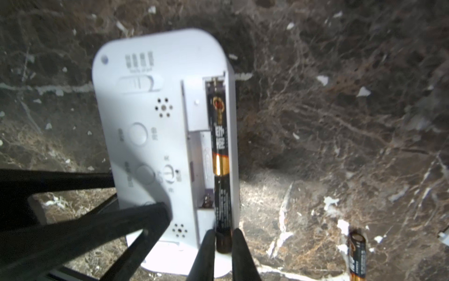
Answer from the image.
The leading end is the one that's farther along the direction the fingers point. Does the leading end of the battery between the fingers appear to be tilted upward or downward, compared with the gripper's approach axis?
upward
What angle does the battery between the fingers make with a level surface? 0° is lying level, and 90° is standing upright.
2°
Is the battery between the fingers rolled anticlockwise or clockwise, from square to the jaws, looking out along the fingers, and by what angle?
anticlockwise by 4°
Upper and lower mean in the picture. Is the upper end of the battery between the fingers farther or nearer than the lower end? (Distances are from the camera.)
nearer
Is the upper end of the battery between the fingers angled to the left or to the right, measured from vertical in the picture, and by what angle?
to the left by 4°
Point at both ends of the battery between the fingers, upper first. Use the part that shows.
215,78 and 226,253
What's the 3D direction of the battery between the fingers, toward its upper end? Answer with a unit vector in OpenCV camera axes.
x=-0.06, y=-0.98, z=-0.17
